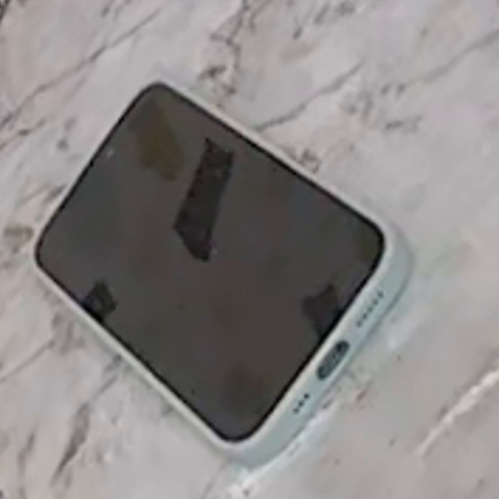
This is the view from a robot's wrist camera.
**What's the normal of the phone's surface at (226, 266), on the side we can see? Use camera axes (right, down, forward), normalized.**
[-0.63, -0.47, -0.62]

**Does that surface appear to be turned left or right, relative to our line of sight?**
left

